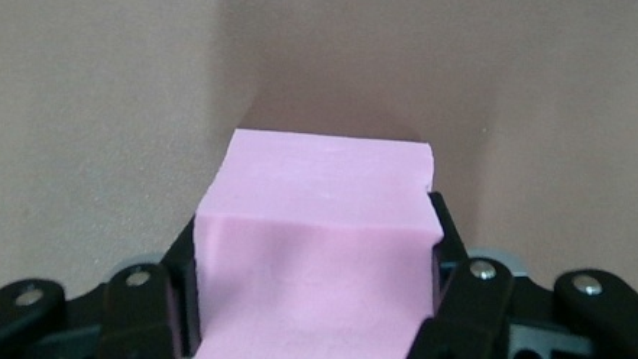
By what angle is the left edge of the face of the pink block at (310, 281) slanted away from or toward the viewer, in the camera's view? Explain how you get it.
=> Normal (right, down, forward): (-0.02, 0.27, -0.96)
Result: Away from the viewer by 2°
